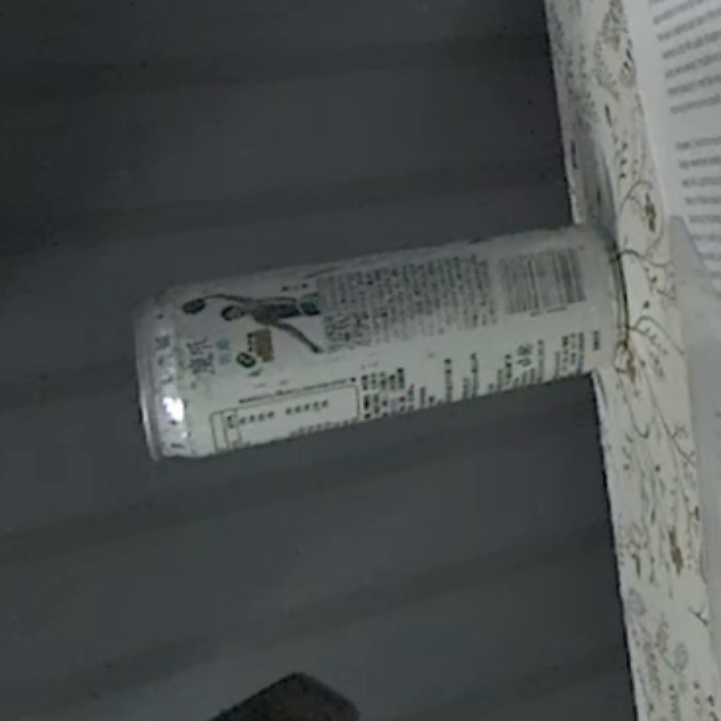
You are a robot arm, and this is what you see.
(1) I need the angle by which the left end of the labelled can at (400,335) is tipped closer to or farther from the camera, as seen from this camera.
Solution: closer by 4 deg
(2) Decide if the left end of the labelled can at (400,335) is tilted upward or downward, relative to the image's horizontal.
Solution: down
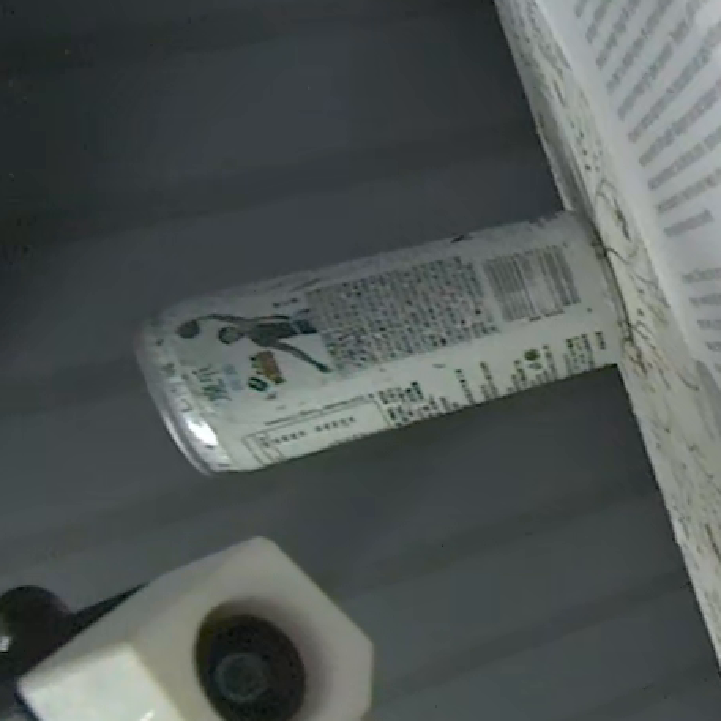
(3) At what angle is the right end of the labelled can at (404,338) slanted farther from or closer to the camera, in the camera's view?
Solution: closer by 2 deg
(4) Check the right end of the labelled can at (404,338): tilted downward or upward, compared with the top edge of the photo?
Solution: up
